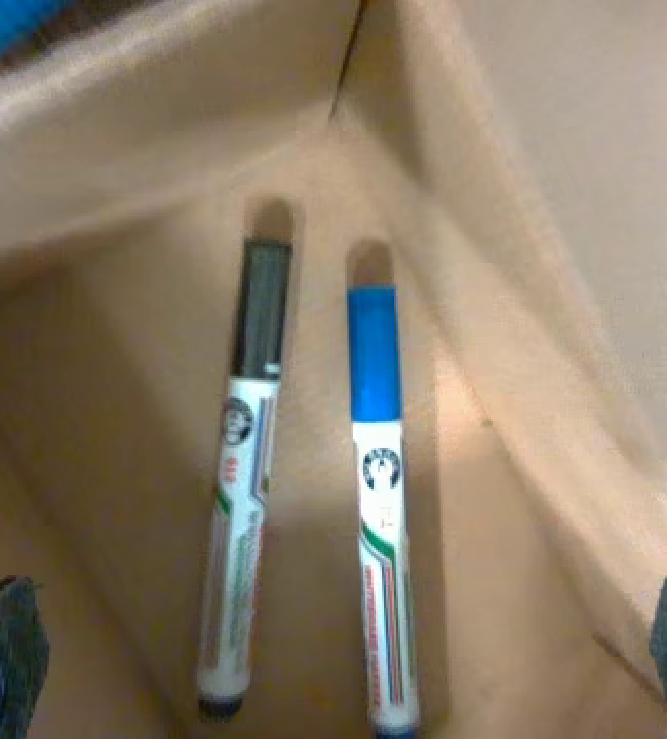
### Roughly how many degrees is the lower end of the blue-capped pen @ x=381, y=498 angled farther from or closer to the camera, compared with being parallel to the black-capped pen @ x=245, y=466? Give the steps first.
Ends: lower x=394, y=738; upper x=369, y=285
Axis, upper to lower (right, down, forward): [0.06, 1.00, 0.06]
Other ends: lower x=216, y=717; upper x=271, y=240
Other axis, upper to lower: [-0.12, 0.99, 0.05]
Result: 1 degree farther from the camera

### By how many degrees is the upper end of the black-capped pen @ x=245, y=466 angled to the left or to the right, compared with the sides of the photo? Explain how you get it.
Ends: upper x=271, y=240; lower x=216, y=717
Result: 7 degrees to the right

